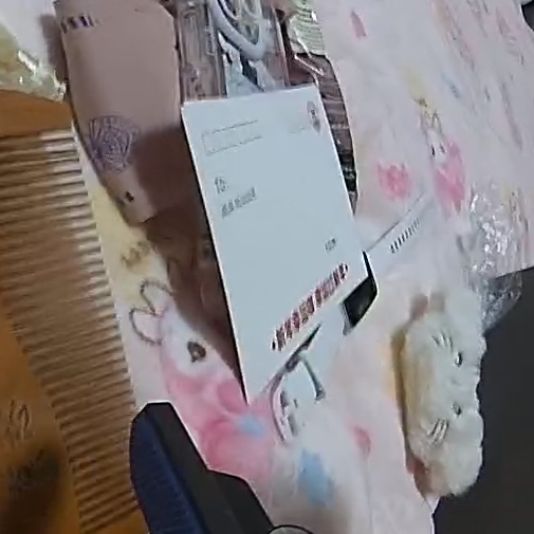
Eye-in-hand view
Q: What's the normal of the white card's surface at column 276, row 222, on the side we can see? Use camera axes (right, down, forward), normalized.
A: (0.90, -0.15, -0.41)
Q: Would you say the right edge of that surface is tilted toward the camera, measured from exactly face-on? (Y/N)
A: N
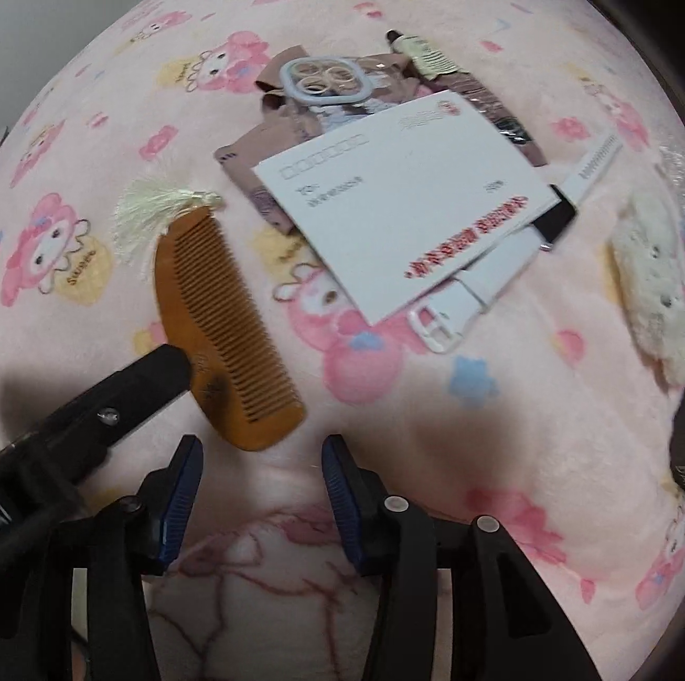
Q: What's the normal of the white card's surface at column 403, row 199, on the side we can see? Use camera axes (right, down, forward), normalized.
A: (0.06, -0.17, -0.98)
